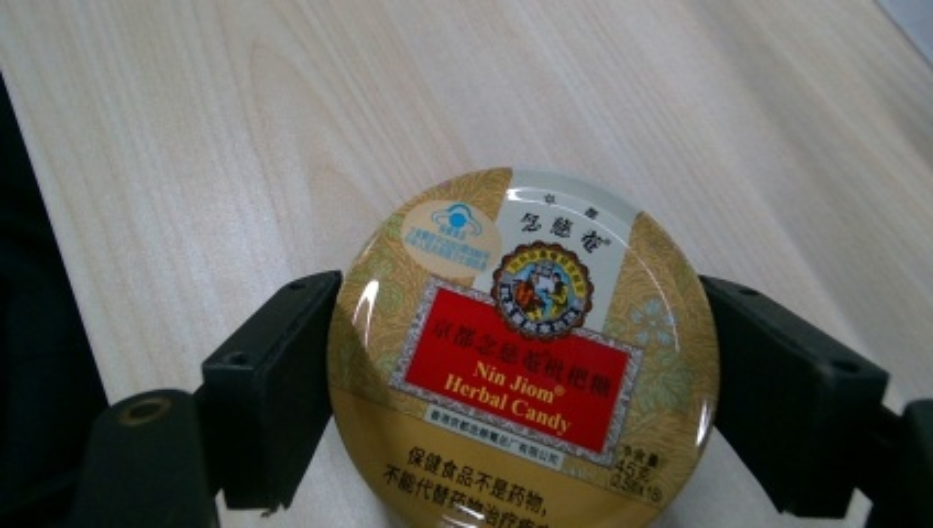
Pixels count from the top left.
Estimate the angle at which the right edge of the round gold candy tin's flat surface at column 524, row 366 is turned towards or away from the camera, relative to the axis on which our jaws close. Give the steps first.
Normal (right, down, forward): (-0.01, -0.21, -0.98)
Line between the fingertips: (1.00, 0.01, 0.01)
Result: 1° towards the camera.

